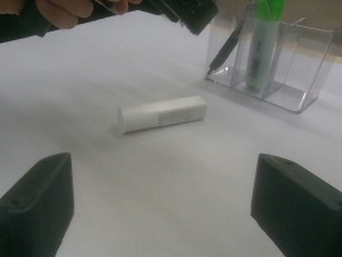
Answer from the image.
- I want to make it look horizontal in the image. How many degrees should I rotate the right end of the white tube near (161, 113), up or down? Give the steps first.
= Ends: right (206, 106); left (118, 121)
Result: turn it 10 degrees down
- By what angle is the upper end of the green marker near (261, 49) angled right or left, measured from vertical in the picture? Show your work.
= Ends: upper (273, 0); lower (251, 92)
Result: 13 degrees right
